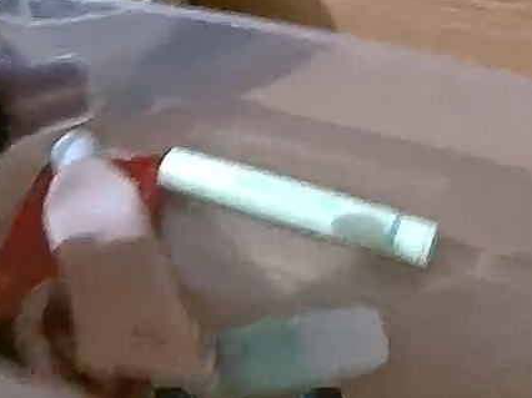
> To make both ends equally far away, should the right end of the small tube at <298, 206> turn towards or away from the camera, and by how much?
turn it 17 degrees away from the camera
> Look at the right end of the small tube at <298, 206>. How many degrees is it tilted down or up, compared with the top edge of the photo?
17 degrees down
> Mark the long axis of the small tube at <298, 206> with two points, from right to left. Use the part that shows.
<435, 247> and <160, 165>
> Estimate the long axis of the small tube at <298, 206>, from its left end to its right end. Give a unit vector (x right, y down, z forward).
x=0.91, y=0.27, z=-0.32
